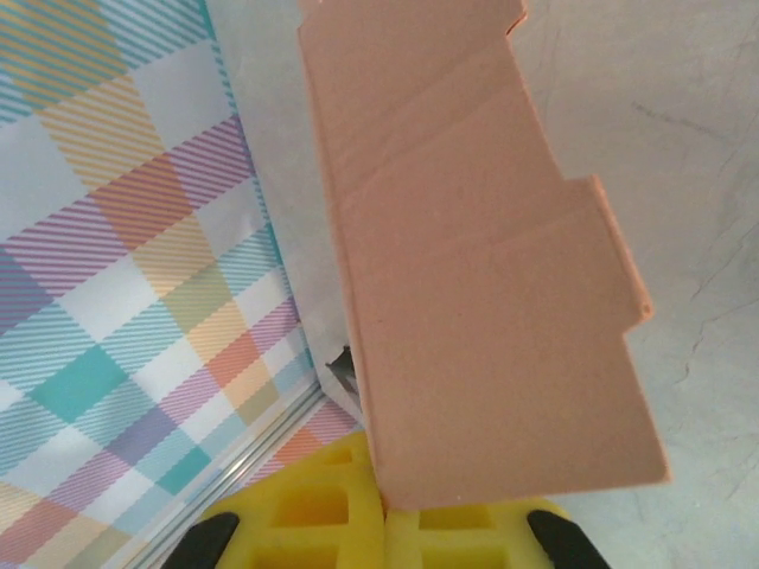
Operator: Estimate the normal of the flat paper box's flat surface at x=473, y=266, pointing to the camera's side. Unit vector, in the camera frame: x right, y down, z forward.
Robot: x=-0.48, y=-0.16, z=-0.86
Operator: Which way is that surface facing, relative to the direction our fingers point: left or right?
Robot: Left.
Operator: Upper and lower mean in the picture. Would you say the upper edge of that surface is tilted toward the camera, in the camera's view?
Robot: No.
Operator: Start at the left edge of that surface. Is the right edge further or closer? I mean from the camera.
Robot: Closer.
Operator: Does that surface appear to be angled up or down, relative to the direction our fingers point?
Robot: Up.
